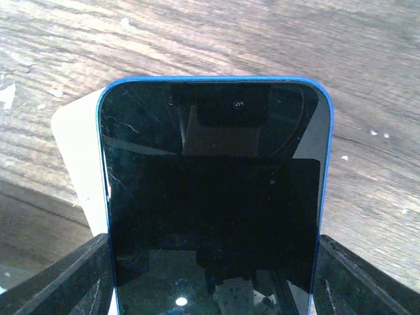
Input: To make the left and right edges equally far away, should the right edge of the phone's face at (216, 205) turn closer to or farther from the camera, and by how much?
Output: Turn it closer to the camera by 1°.
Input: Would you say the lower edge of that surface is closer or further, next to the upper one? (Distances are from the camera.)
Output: Further.
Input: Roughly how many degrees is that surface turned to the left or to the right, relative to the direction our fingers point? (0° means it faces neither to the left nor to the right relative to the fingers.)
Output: 0°.
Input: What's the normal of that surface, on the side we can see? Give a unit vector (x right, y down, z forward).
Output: (-0.01, 0.19, -0.98)
